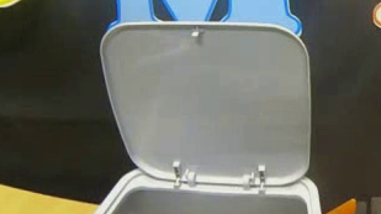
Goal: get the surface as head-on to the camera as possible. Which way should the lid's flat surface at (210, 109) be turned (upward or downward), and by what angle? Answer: Turn it 29 degrees up
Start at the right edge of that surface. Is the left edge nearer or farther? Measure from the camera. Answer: Farther
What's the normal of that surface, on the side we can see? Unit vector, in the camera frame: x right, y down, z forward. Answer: x=-0.25, y=0.47, z=-0.85
